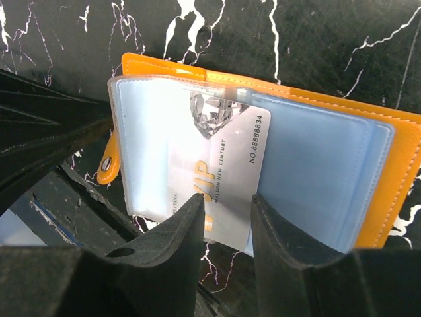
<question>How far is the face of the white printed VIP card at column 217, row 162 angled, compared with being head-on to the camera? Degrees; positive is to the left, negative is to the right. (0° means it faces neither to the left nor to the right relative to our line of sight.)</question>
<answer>28</answer>
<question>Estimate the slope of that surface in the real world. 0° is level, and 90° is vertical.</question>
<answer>6 degrees.</answer>
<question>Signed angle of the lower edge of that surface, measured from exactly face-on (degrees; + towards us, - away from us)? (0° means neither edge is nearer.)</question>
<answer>-24</answer>
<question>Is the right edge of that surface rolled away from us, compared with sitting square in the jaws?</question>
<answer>No.</answer>
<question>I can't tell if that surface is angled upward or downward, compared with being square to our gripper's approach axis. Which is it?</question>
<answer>Upward.</answer>
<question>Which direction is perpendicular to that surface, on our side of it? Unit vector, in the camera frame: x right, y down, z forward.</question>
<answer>[-0.45, 0.35, -0.82]</answer>
